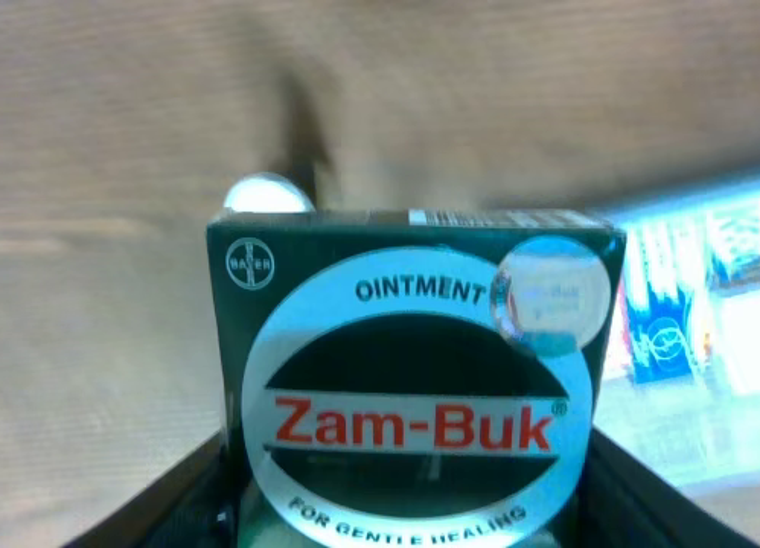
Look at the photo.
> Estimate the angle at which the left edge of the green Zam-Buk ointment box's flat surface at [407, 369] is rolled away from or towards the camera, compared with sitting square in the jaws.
Away by 1°.
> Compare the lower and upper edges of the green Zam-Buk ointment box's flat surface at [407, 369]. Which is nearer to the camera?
Upper.
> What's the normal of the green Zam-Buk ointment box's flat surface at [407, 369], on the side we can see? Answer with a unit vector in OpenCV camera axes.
x=-0.05, y=0.22, z=-0.97
